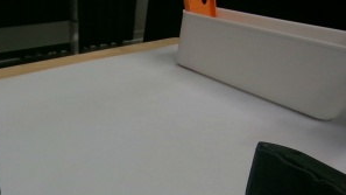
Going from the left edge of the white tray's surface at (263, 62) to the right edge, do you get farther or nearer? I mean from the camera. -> Nearer
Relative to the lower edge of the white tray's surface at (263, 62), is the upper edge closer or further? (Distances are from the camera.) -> Closer
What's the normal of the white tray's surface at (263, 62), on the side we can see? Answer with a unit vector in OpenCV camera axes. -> (-0.63, 0.28, -0.73)
